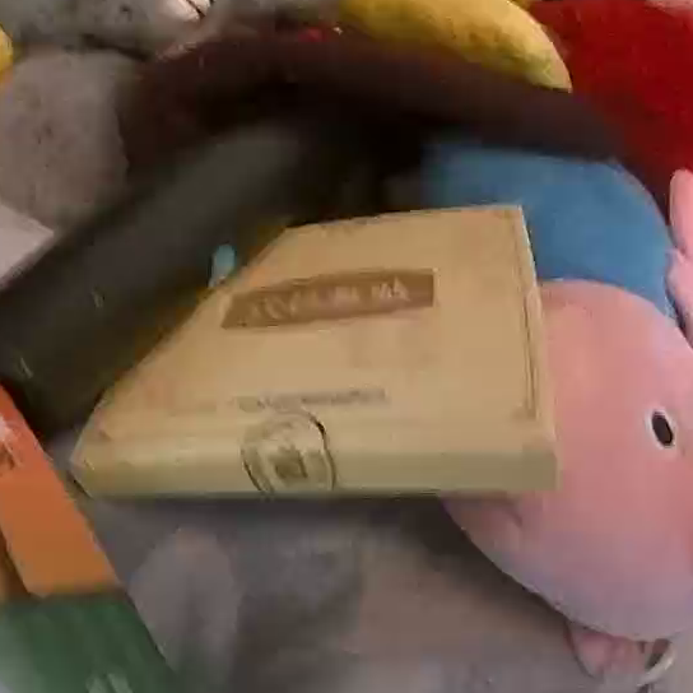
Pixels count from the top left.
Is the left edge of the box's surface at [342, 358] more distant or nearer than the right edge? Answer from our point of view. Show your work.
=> Normal (right, down, forward): [-0.22, -0.81, -0.55]
Result: more distant
